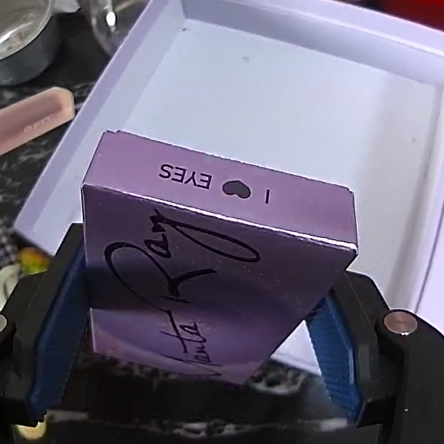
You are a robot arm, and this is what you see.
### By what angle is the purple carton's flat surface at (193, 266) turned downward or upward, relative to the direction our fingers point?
21° down.

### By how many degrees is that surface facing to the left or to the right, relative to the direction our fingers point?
14° left.

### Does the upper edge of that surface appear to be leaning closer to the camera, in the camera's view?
Yes.

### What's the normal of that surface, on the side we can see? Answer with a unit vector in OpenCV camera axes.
(-0.18, 0.74, -0.65)

